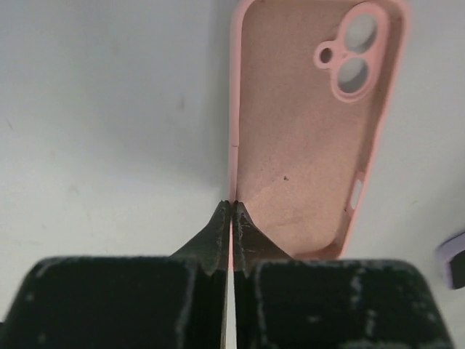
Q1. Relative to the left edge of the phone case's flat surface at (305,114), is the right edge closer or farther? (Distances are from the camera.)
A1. Farther.

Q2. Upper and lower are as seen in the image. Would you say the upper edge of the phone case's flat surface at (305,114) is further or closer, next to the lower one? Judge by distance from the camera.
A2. Closer.

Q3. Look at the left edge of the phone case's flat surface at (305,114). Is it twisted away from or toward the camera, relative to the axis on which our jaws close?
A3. Toward.

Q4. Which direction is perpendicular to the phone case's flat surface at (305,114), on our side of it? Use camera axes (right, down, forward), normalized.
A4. (0.21, 0.49, -0.85)

